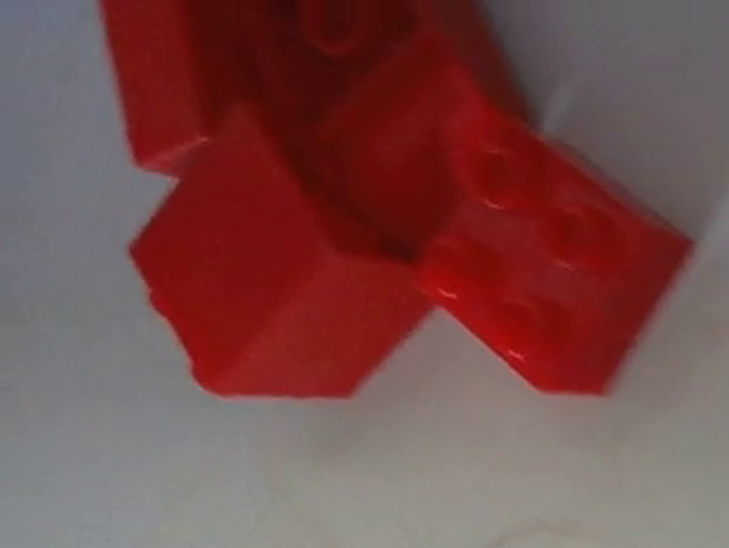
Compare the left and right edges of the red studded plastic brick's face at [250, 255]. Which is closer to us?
the right edge
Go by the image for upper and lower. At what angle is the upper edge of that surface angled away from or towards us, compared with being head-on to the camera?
away from us by 8 degrees
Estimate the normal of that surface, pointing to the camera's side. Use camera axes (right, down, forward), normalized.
(-0.66, -0.10, -0.74)
